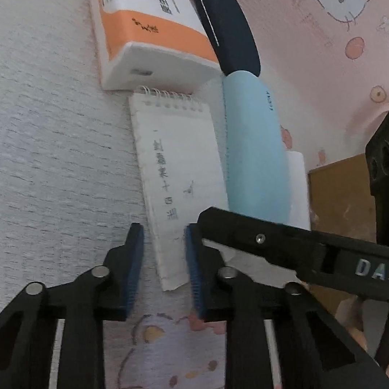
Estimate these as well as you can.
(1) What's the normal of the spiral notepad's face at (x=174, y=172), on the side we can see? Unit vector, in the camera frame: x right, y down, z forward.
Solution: x=0.65, y=-0.14, z=-0.75
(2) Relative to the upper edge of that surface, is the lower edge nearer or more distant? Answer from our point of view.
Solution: Nearer.
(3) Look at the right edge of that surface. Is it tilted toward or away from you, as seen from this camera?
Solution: Away.
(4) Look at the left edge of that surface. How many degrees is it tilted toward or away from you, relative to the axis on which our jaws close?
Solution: Toward by 33 deg.
